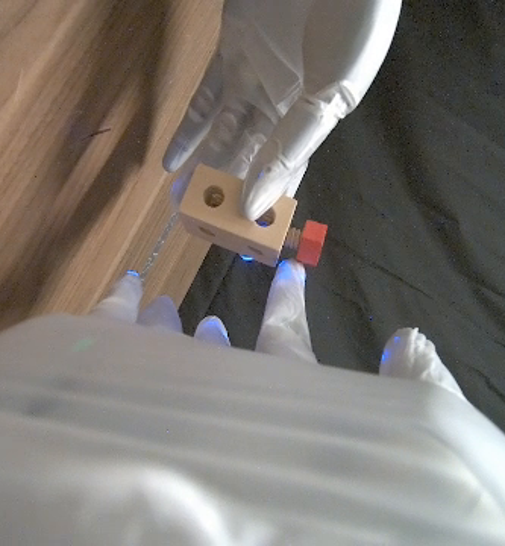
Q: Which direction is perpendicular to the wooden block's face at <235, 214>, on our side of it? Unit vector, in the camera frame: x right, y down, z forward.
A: x=0.02, y=-0.19, z=-0.98
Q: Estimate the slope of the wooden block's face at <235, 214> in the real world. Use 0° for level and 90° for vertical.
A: 90°
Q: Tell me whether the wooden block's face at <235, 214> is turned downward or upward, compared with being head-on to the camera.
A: up
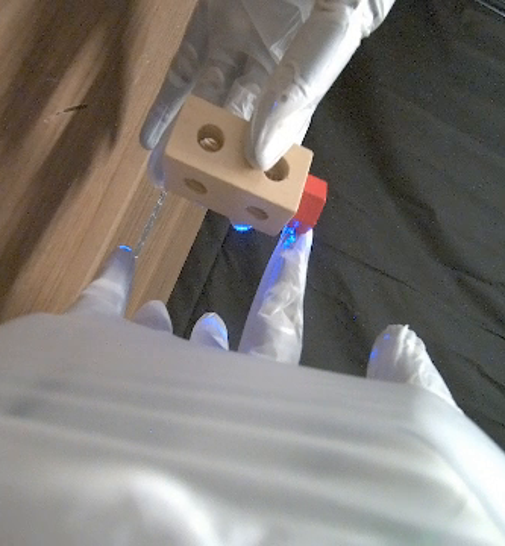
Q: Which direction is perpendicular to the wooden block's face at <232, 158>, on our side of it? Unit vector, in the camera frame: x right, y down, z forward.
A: x=0.18, y=-0.16, z=-0.97
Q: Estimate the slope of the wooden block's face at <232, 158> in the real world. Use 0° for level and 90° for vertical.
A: 83°
